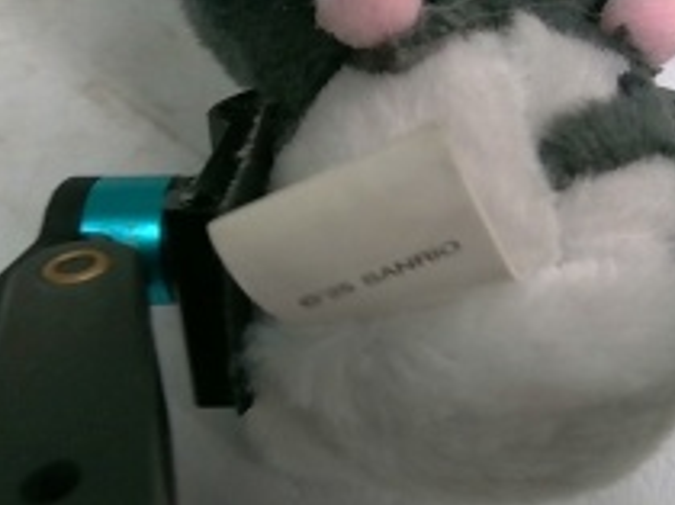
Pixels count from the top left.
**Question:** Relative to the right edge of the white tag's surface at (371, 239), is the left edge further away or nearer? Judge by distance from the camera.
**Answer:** Further away.

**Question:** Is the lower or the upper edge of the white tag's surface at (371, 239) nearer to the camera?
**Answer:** Upper.

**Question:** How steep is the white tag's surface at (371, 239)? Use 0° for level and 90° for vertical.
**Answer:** 44°.

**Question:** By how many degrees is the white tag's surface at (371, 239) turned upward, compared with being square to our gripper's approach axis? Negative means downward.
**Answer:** -6

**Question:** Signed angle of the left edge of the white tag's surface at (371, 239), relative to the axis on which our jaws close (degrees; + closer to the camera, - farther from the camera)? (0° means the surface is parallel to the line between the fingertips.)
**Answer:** -6

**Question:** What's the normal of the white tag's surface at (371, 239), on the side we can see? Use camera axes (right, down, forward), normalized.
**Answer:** [-0.18, 0.50, -0.85]

